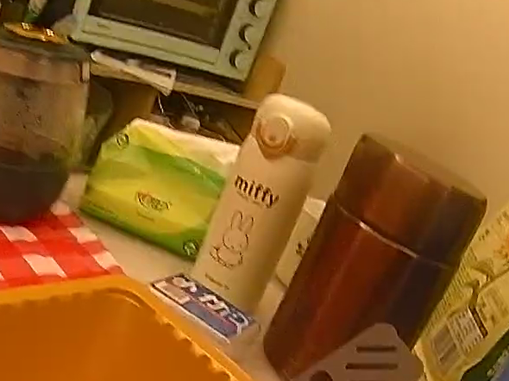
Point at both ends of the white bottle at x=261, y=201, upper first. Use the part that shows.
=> x=302, y=101 and x=219, y=301
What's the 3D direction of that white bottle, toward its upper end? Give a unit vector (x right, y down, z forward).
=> x=0.37, y=-0.89, z=-0.26
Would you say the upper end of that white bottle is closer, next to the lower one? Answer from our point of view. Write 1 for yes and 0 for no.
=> 1
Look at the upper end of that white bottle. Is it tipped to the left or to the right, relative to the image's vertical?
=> to the right
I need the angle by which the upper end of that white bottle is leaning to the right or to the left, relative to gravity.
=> 1° to the left
